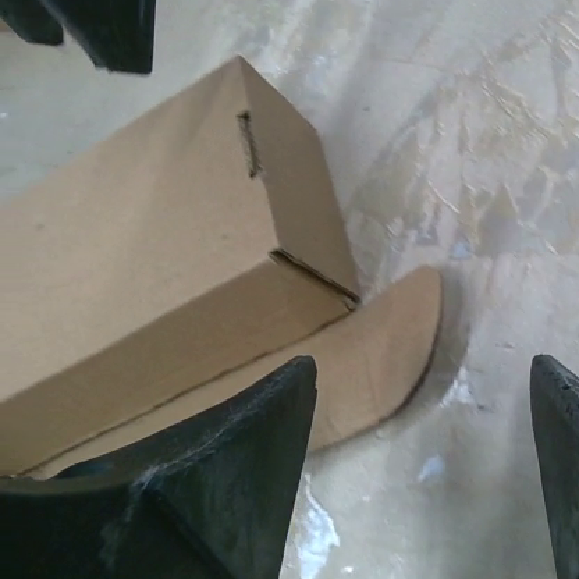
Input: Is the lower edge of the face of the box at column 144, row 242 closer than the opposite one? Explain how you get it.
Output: Normal (right, down, forward): [-0.58, -0.33, -0.75]
Result: yes
